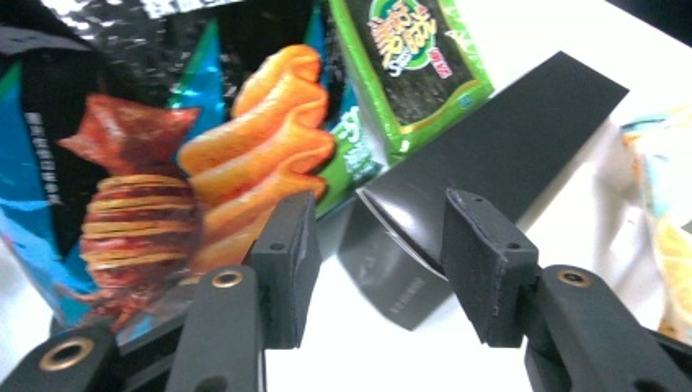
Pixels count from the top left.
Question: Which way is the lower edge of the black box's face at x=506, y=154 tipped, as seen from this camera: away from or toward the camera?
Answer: Toward.

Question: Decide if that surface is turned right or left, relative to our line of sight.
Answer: Right.

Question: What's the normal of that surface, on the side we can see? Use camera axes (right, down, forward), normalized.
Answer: x=0.19, y=-0.57, z=-0.80

